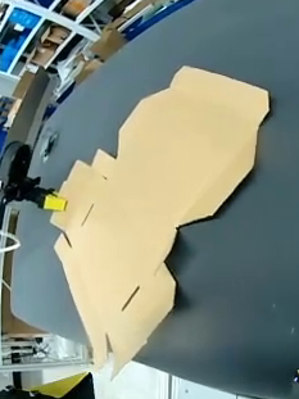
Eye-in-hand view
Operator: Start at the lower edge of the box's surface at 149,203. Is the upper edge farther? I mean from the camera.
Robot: yep
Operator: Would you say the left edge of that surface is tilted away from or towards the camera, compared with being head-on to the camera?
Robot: away from the camera
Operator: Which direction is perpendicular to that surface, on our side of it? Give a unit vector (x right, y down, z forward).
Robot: (-0.73, -0.31, -0.61)
